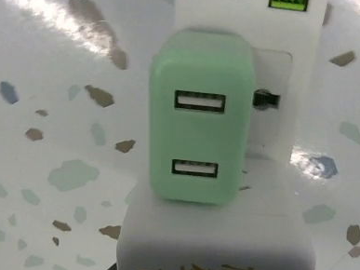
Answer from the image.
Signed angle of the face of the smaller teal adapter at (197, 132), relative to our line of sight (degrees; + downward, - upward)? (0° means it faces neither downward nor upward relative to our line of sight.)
22
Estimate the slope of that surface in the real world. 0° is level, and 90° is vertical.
2 degrees
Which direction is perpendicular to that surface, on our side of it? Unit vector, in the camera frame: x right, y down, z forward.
(-0.09, 0.38, -0.92)
